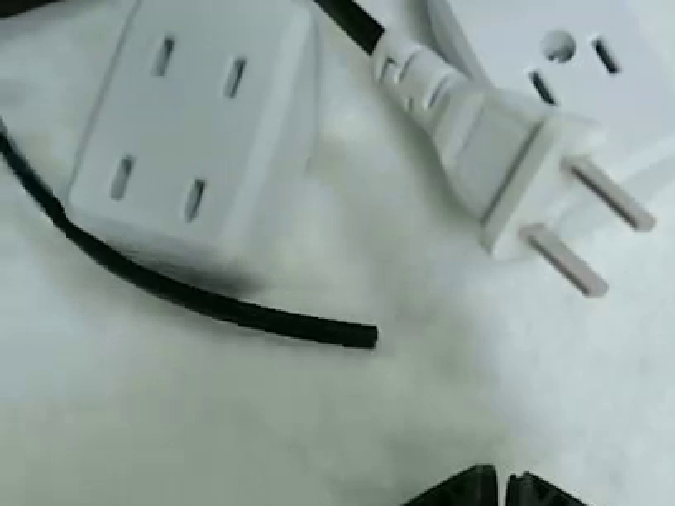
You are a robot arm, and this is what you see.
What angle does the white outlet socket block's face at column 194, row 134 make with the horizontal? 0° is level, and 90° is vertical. 2 degrees
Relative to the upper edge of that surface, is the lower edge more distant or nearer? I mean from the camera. nearer
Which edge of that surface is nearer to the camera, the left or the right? right
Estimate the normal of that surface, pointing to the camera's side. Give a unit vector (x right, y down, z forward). [-0.20, -0.28, -0.94]
